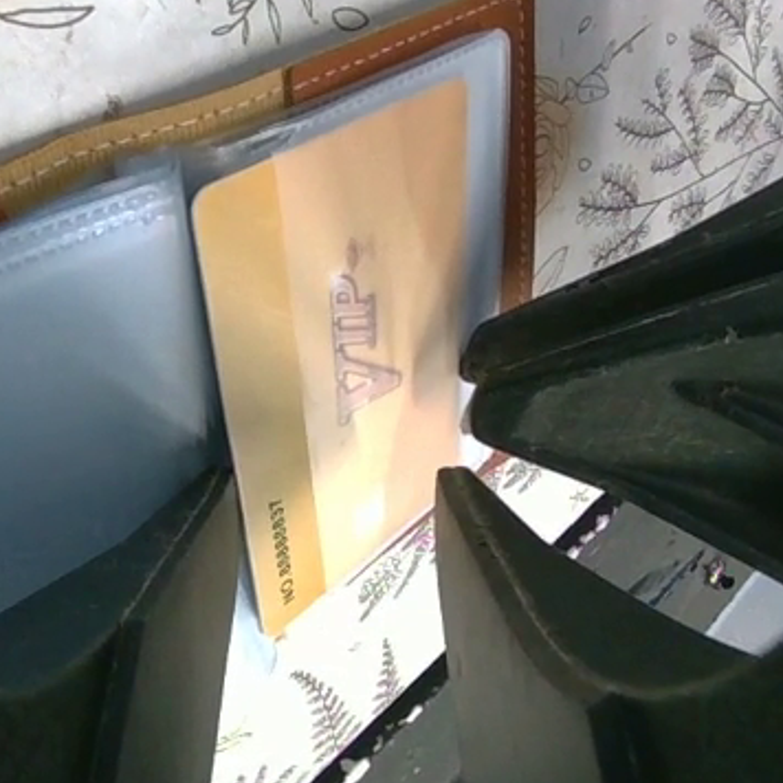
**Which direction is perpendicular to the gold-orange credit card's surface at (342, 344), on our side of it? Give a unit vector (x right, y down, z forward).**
x=0.73, y=0.37, z=-0.57

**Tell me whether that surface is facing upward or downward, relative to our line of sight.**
down

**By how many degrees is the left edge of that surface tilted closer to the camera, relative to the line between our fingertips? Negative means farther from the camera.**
45

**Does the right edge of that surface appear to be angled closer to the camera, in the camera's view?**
no

